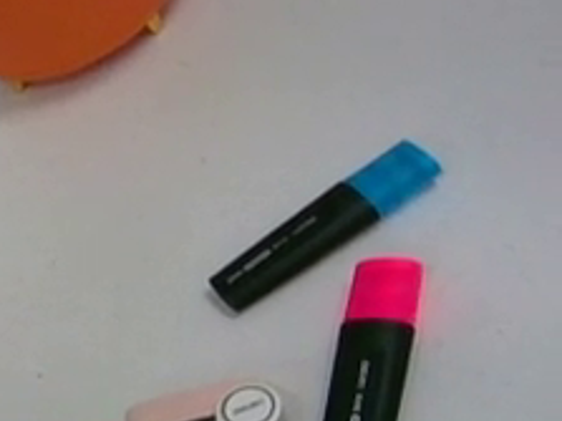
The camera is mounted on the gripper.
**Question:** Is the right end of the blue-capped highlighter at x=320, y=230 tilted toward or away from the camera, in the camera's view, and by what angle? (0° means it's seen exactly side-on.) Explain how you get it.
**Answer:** Ends: right x=429, y=154; left x=221, y=298
Axis, left to right (right, down, forward): [0.78, -0.59, 0.21]
Result: 13 degrees away

